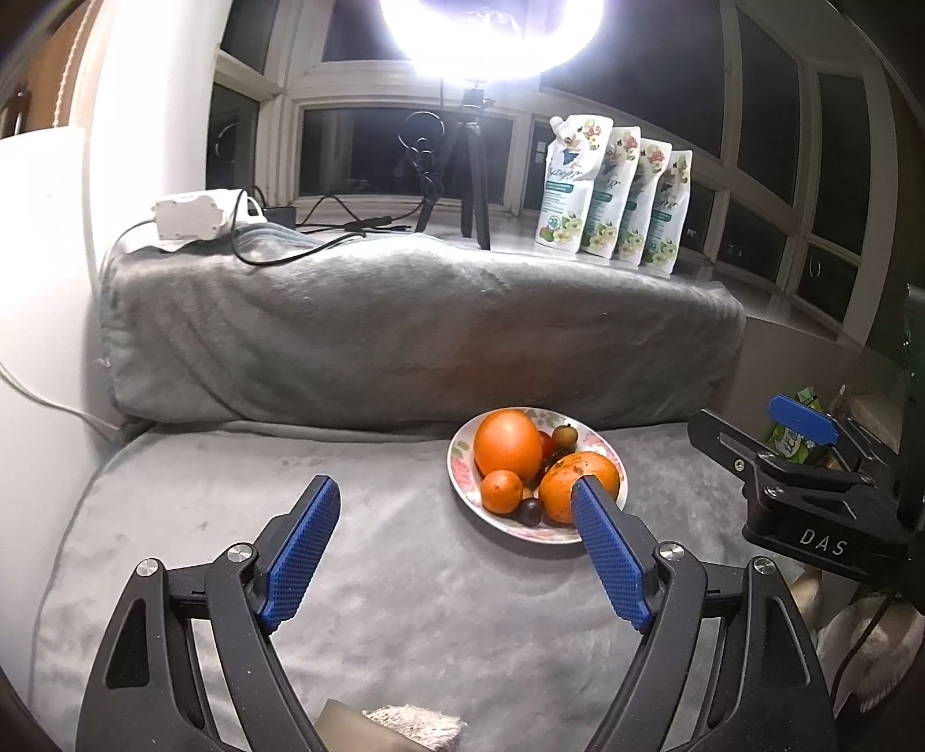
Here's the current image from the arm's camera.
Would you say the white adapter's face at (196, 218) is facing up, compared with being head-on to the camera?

Nope

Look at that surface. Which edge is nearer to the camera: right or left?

Right

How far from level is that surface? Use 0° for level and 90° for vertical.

85°

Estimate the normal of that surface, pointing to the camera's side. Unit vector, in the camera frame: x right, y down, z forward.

(-0.17, 0.58, -0.80)

